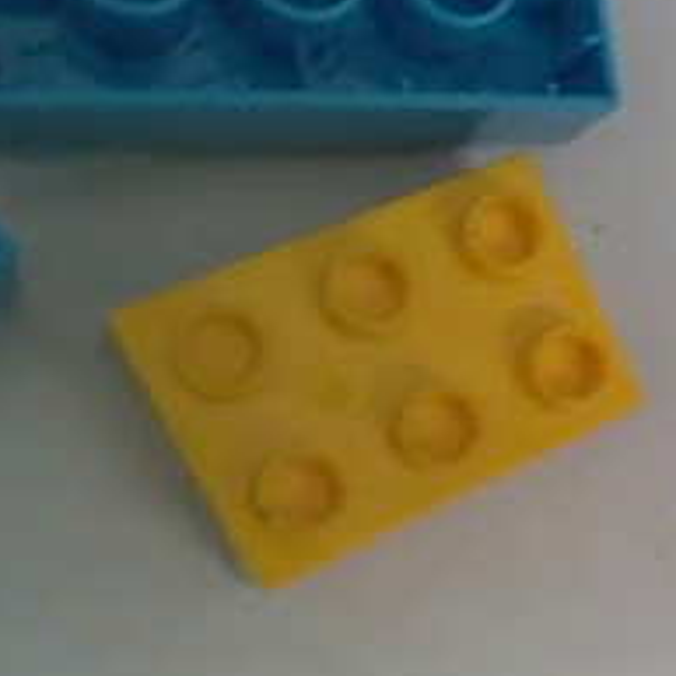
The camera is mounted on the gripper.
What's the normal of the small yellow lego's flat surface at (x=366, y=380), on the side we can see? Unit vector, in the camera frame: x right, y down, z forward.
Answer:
[0.18, -0.12, -0.98]
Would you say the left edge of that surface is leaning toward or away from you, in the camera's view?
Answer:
toward
